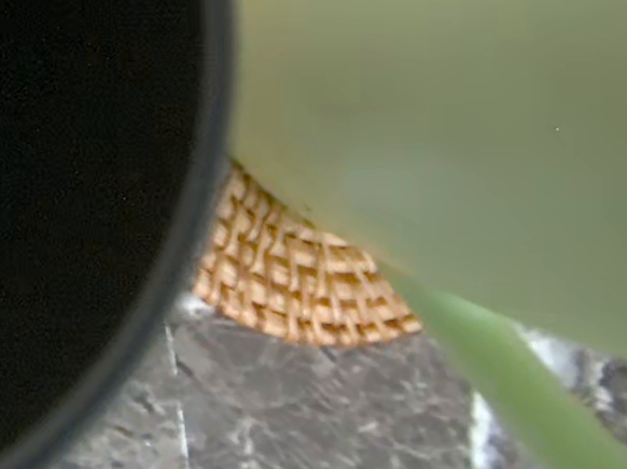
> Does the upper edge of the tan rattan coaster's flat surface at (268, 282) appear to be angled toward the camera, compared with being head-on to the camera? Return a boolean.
true
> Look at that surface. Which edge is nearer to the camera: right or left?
left
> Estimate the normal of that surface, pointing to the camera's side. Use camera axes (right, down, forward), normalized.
(0.64, 0.12, -0.76)
